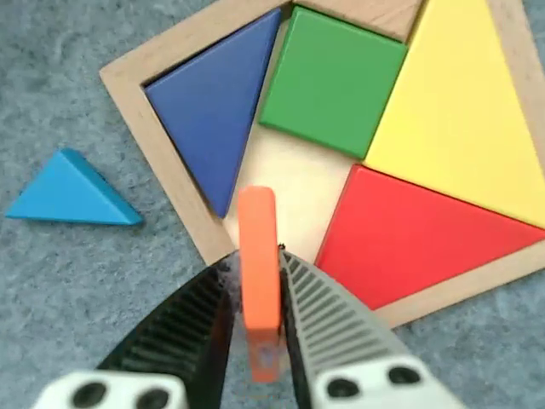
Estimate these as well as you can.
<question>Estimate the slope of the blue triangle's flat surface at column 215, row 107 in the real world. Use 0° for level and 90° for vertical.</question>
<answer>1°</answer>
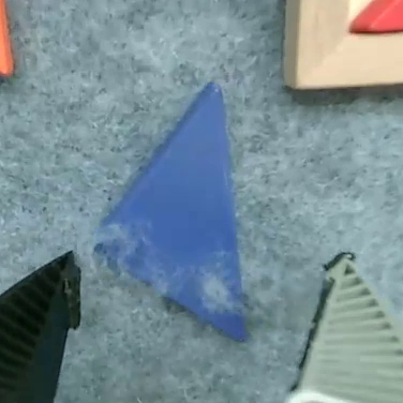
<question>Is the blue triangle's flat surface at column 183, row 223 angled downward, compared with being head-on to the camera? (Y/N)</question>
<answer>Y</answer>
